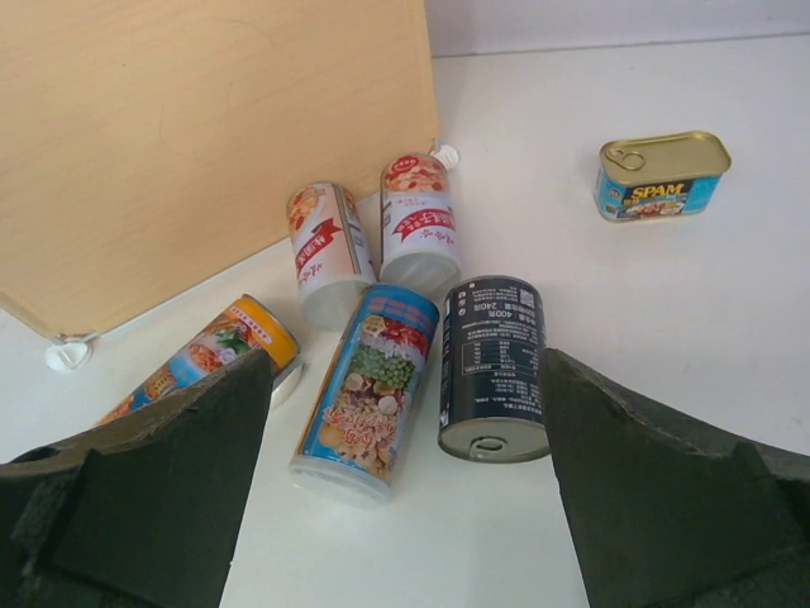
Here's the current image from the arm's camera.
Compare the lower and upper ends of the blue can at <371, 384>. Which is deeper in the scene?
upper
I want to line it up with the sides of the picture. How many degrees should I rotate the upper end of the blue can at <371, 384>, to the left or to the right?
turn it left by 20°
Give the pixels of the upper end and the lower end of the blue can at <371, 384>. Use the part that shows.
<406, 289> and <334, 484>
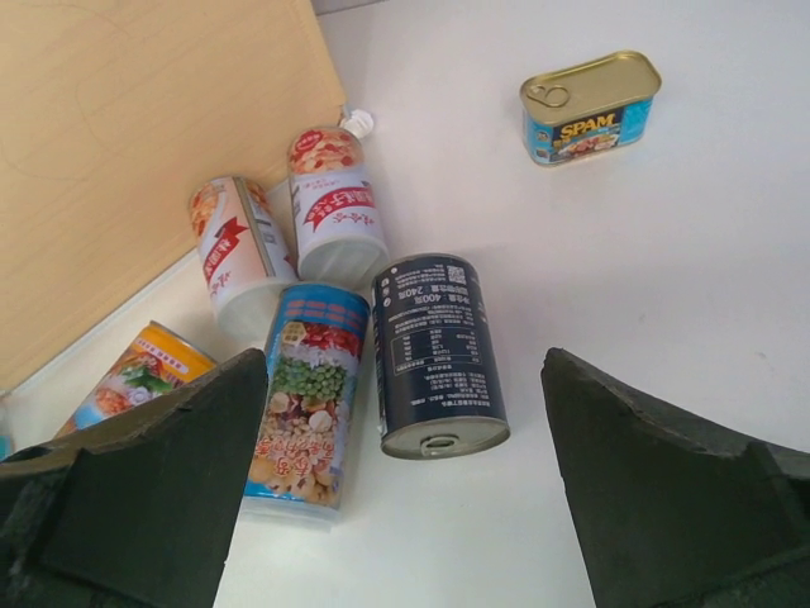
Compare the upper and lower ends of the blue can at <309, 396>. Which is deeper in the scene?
upper
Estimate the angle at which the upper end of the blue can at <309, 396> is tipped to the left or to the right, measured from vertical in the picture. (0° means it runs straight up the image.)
right by 5°
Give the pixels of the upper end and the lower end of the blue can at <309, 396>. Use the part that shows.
<318, 283> and <299, 517>
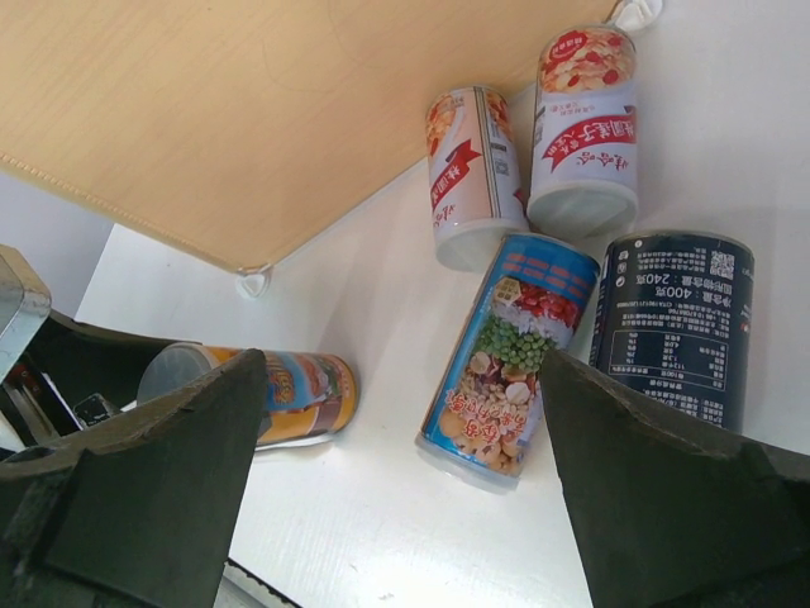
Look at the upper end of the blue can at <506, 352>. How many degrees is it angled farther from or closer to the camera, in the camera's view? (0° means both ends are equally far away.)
farther by 6°
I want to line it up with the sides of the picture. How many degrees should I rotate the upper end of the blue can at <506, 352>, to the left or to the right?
turn it left by 21°
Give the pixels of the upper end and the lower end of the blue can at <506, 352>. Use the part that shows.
<549, 237> and <463, 467>
